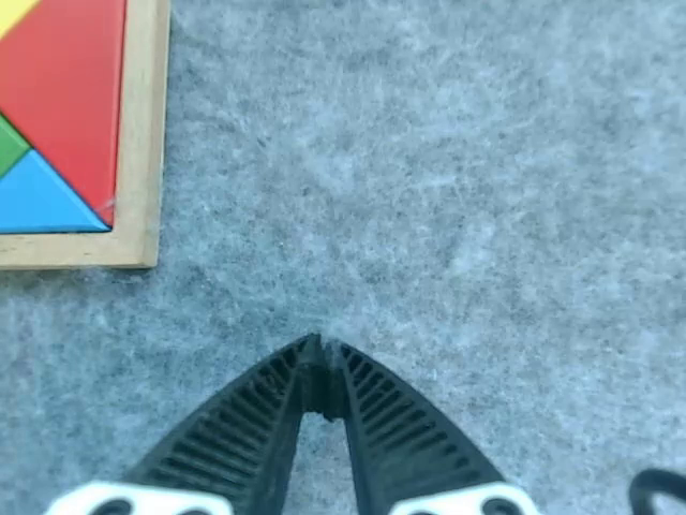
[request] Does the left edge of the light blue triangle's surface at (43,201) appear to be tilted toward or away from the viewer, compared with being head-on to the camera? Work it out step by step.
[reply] Normal (right, down, forward): x=-0.09, y=-0.11, z=-0.99
Result: away
